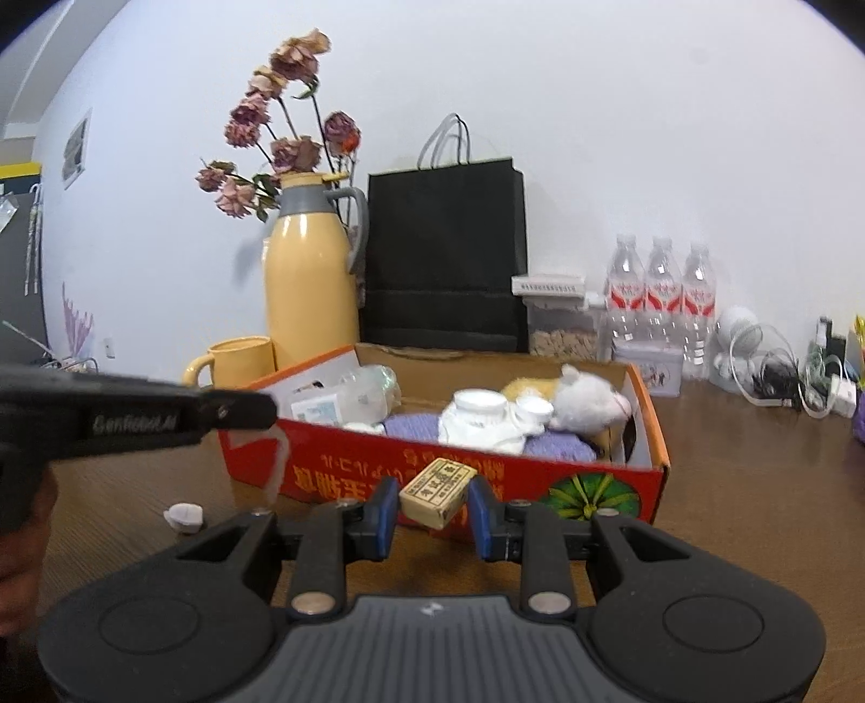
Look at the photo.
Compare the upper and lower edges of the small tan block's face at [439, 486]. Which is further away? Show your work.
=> Normal (right, down, forward): [0.01, -0.93, -0.36]
Result: the upper edge
